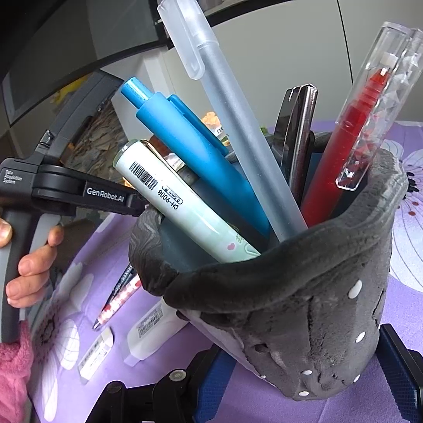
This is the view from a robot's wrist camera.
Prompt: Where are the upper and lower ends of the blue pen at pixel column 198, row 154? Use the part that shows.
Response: column 126, row 81 and column 272, row 229

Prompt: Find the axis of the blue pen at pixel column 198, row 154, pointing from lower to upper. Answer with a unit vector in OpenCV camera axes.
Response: x=-0.71, y=-0.63, z=-0.32

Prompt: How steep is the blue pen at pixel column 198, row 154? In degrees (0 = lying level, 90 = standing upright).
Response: 69°.

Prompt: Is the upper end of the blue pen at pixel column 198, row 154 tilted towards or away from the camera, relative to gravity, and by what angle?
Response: 7° away from the camera.

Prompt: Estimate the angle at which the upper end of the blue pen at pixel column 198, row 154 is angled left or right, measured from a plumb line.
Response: 20° left.

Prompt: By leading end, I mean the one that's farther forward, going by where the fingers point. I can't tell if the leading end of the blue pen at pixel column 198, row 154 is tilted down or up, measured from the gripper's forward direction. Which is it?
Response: Down.

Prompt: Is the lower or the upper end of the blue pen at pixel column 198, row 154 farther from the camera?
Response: The lower end.

